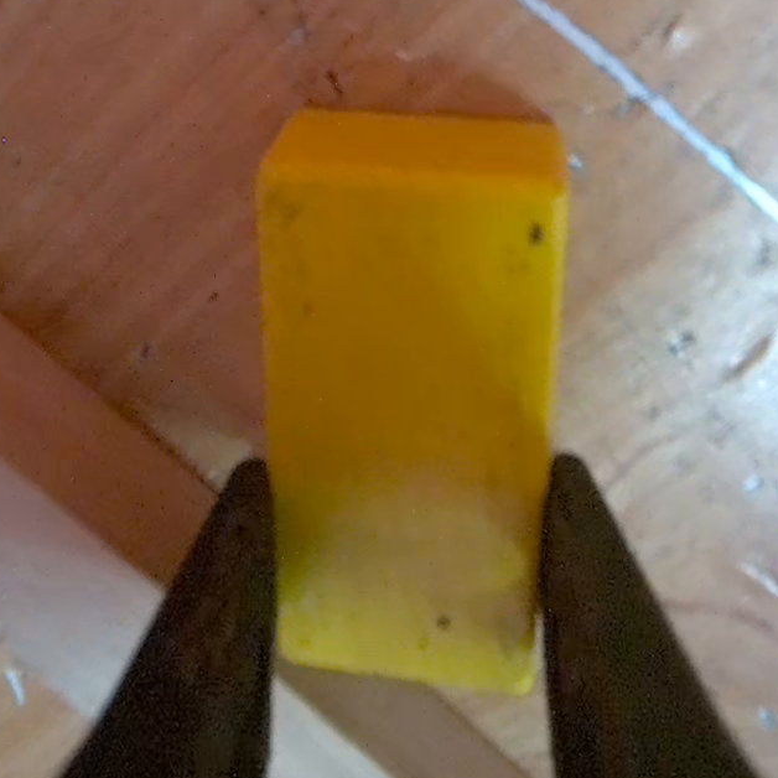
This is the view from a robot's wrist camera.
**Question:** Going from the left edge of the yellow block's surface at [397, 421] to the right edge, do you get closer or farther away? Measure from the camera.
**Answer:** Closer

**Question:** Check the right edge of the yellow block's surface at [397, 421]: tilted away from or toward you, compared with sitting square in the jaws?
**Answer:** Toward

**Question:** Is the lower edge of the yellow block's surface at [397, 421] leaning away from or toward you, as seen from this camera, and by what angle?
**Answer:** Away by 40 deg

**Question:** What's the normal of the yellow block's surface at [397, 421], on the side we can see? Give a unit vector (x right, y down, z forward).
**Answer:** x=-0.16, y=0.61, z=-0.78

